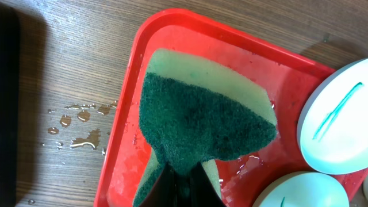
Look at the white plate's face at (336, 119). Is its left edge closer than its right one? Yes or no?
yes
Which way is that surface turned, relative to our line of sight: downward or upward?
down
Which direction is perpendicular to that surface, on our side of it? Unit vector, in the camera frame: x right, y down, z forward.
[0.17, 0.38, -0.91]
